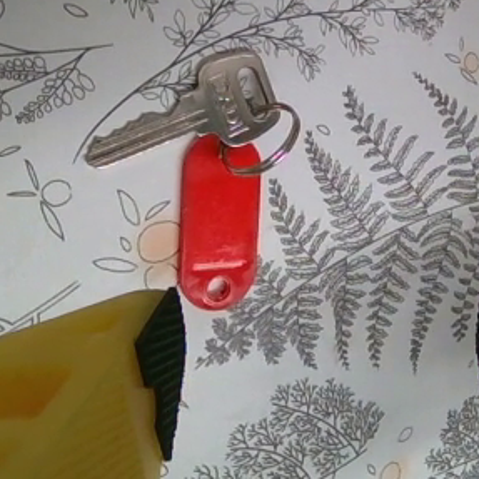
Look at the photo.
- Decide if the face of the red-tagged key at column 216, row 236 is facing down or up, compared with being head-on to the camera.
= down
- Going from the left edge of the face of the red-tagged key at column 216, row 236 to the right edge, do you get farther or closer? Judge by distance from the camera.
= farther
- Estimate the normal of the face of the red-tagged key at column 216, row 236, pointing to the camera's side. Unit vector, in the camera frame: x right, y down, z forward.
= (0.39, 0.25, -0.89)
